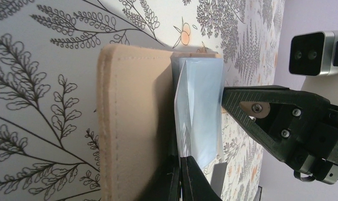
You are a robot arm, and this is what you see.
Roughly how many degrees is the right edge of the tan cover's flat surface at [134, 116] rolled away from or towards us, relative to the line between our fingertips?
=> away by 63 deg
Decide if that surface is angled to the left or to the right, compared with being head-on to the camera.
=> right
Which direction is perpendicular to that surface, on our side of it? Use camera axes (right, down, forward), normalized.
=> x=0.86, y=0.05, z=-0.51
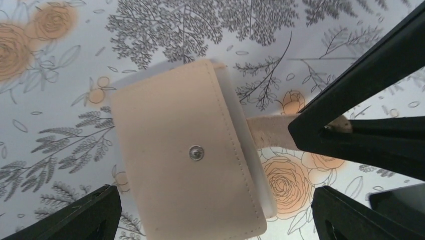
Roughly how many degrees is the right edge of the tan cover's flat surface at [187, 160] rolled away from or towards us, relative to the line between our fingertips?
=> towards by 6 deg
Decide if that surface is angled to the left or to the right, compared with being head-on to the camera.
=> left
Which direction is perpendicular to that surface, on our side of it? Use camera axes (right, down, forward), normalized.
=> x=-0.13, y=-0.12, z=-0.98
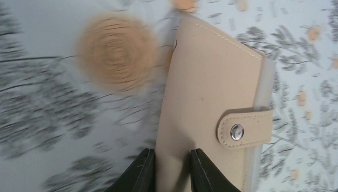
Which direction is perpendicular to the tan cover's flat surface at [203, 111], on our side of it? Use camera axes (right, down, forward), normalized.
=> x=0.27, y=-0.01, z=-0.96
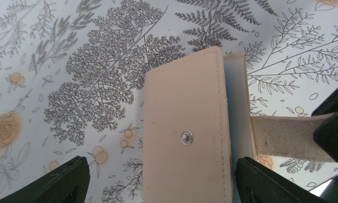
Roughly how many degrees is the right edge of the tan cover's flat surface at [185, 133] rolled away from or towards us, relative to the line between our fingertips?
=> towards by 42 deg
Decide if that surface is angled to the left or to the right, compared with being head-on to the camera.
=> left
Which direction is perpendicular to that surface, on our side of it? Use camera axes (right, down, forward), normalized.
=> x=-0.64, y=-0.15, z=-0.75
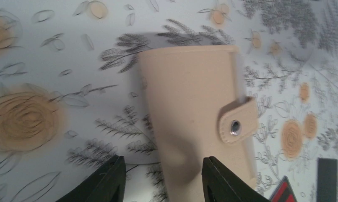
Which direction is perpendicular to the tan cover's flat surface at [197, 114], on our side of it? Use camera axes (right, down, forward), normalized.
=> x=0.45, y=-0.01, z=-0.89
